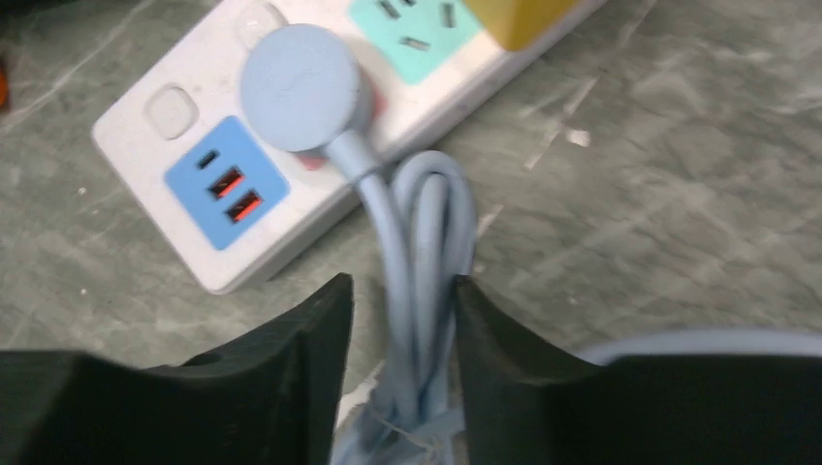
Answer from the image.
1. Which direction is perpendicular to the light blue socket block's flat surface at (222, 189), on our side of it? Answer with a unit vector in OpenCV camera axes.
x=-0.17, y=0.05, z=-0.98
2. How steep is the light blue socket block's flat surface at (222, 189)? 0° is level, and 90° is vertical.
1°
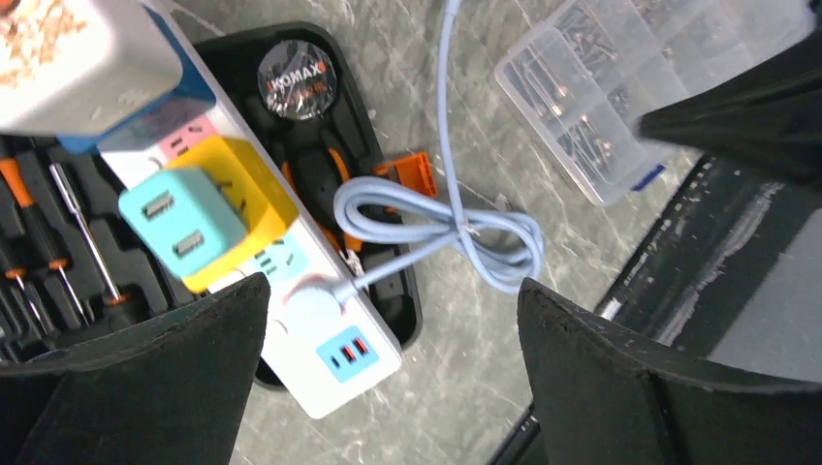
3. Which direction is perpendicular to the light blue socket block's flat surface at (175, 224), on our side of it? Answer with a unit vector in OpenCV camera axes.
x=0.15, y=0.15, z=-0.98
